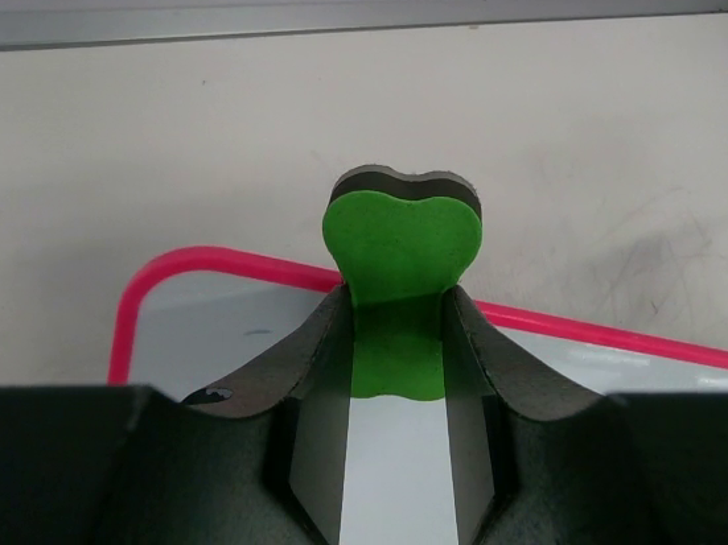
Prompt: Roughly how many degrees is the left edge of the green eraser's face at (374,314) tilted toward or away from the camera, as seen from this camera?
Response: Toward by 2 degrees.

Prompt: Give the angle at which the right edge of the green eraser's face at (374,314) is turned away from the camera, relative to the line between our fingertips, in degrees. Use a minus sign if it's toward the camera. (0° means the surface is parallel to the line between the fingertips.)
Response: 5

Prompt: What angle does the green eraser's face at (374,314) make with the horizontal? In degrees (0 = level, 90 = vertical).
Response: 42 degrees.

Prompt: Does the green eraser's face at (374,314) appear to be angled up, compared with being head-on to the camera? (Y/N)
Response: N

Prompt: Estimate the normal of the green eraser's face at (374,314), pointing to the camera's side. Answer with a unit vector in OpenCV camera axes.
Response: x=0.01, y=0.52, z=-0.85

